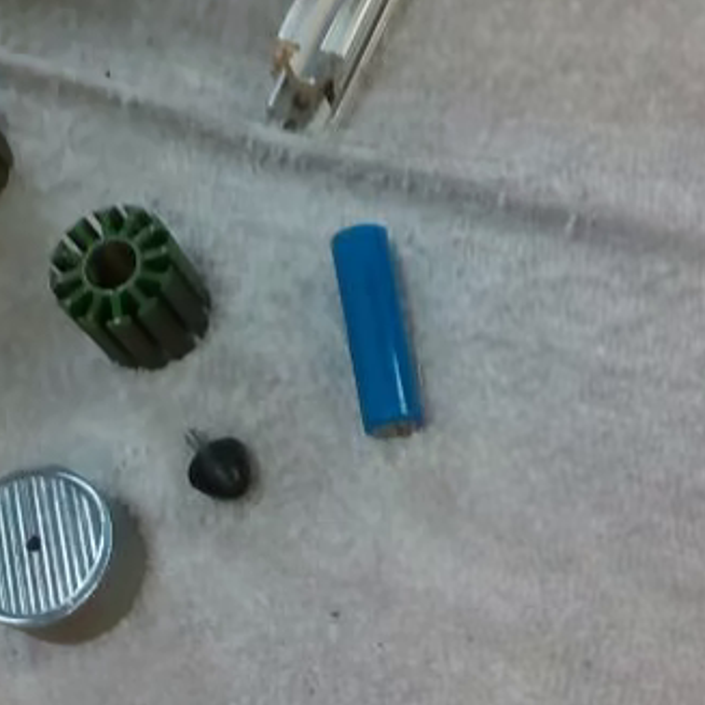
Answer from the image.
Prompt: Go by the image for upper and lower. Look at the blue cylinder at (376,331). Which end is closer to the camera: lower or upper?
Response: The lower end

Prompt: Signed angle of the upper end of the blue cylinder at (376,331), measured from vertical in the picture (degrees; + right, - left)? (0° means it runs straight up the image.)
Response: -11

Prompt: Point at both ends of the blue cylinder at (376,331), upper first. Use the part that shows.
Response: (356,226) and (397,435)

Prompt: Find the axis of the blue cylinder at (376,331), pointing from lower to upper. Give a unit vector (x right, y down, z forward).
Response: x=-0.17, y=-0.91, z=0.38

